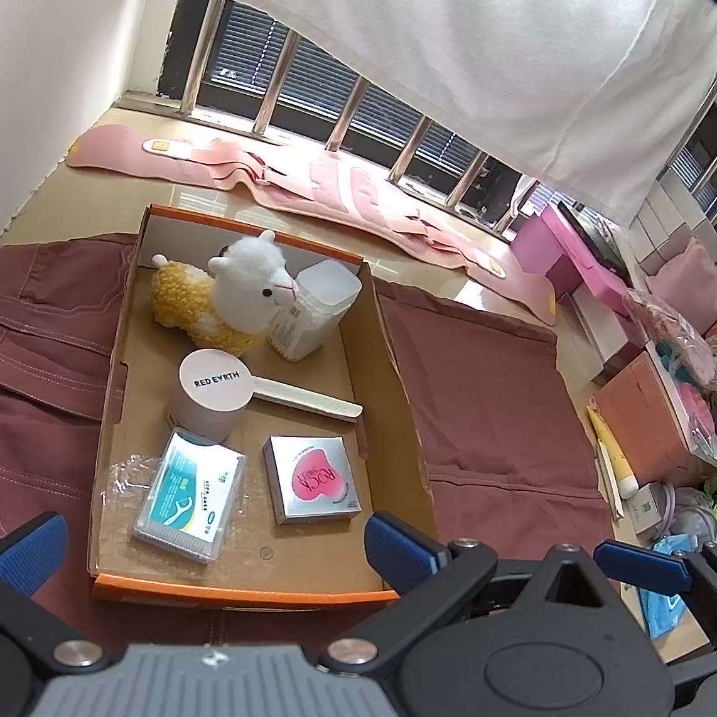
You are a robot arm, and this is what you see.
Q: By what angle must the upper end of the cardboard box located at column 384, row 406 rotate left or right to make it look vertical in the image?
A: Turn it 13° right
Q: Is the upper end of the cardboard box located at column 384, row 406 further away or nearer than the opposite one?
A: Further away
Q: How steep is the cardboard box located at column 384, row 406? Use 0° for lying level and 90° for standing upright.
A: 1°
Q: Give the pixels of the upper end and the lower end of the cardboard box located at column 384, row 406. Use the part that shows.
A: column 347, row 270 and column 411, row 544
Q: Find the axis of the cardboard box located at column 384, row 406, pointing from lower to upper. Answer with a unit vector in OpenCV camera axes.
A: x=-0.18, y=-0.76, z=0.62
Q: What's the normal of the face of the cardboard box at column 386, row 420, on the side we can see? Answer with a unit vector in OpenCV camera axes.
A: x=-0.83, y=-0.22, z=-0.51
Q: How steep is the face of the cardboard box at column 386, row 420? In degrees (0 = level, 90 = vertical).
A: 87°
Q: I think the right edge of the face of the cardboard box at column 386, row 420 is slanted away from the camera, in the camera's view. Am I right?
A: No
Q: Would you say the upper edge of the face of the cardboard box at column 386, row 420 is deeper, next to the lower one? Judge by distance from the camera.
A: Yes
